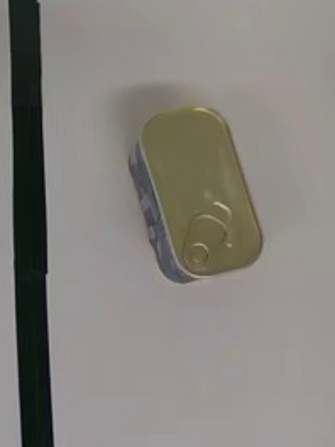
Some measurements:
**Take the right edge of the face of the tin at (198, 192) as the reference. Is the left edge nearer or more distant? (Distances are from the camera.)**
Nearer.

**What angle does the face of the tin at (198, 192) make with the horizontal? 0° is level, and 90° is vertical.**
3 deg.

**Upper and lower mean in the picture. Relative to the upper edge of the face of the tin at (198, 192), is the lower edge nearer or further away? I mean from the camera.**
Nearer.

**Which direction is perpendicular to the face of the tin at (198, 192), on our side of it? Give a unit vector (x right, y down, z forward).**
[0.22, -0.20, -0.95]

